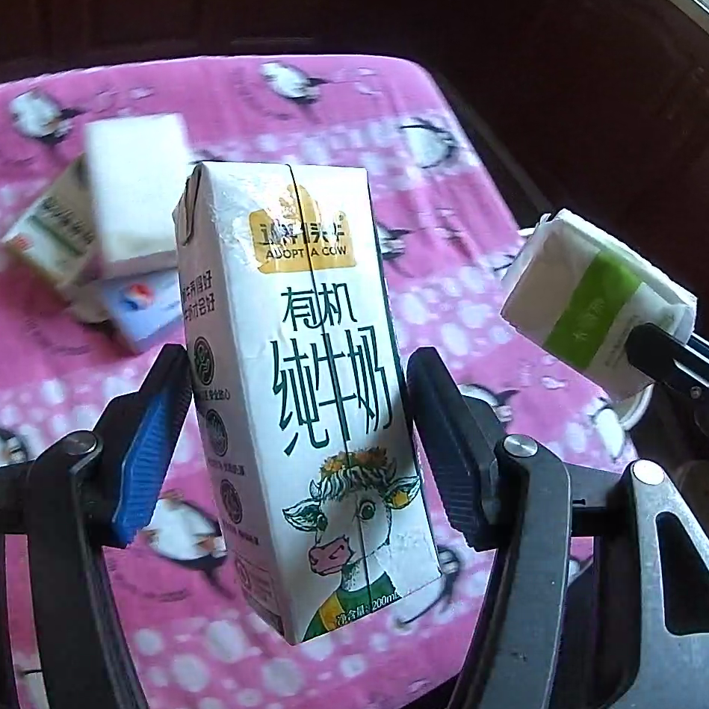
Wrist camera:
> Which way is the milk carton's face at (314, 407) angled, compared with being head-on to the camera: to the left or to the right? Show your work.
Normal (right, down, forward): [0.49, -0.08, -0.87]
Result: To the right
